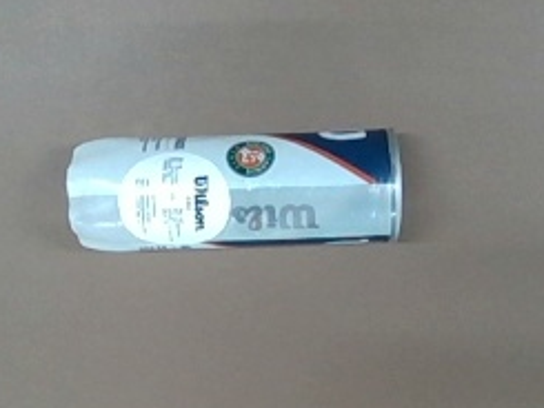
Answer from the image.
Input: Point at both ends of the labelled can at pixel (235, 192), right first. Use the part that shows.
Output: (401, 186) and (68, 199)
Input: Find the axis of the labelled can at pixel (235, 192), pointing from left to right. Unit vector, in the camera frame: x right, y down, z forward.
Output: (1.00, -0.04, -0.01)
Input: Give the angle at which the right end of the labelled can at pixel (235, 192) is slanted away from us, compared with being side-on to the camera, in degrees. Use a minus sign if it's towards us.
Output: -3
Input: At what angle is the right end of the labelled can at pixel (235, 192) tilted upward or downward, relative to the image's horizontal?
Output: Upward by 2 degrees
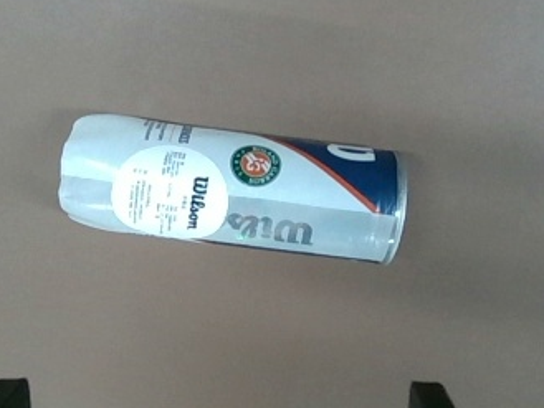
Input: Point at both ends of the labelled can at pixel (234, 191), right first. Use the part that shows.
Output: (404, 218) and (61, 163)
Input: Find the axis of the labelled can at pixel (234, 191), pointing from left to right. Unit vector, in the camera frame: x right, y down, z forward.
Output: (0.99, 0.16, 0.06)
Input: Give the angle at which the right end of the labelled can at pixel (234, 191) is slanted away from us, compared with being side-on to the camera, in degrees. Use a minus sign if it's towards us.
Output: 0
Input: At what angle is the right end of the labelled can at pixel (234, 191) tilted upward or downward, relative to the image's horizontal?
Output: Downward by 9 degrees
